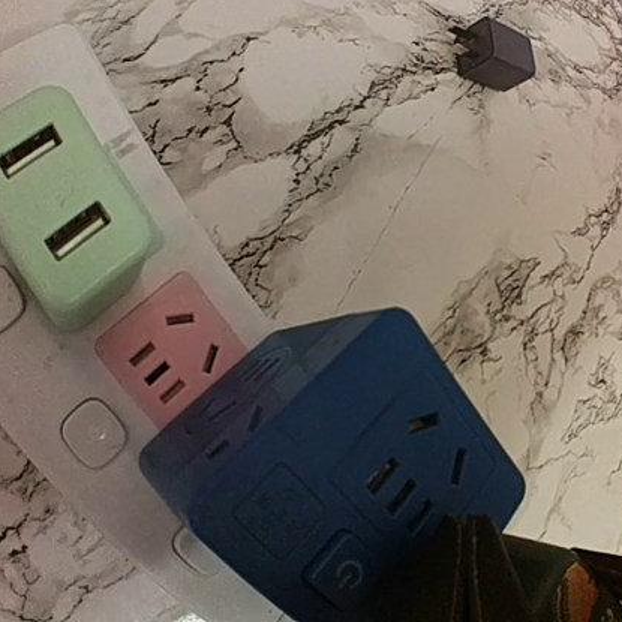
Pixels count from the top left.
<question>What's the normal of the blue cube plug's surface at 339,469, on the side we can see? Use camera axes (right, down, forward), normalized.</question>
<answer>x=0.44, y=-0.15, z=-0.88</answer>
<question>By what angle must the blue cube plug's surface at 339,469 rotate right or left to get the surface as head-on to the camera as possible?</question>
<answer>turn it 29 degrees left</answer>
